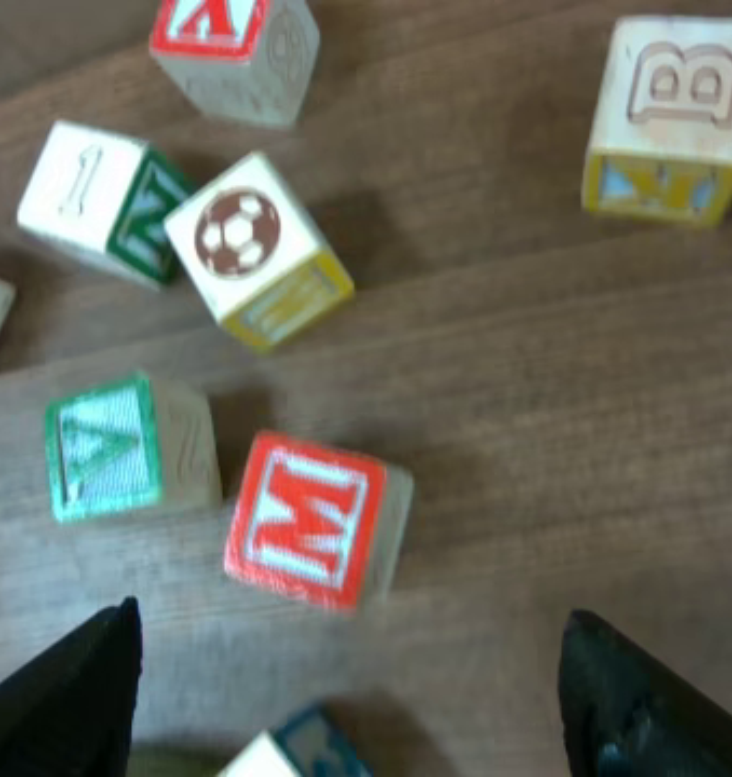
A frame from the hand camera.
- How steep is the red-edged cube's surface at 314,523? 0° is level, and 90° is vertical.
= 0°.
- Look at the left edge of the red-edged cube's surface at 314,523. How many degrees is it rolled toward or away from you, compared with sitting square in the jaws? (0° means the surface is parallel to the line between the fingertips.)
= Away by 15°.
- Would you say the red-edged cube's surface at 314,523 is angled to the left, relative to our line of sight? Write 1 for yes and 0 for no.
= 1
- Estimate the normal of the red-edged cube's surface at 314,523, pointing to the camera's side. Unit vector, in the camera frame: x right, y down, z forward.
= x=-0.24, y=-0.18, z=-0.95
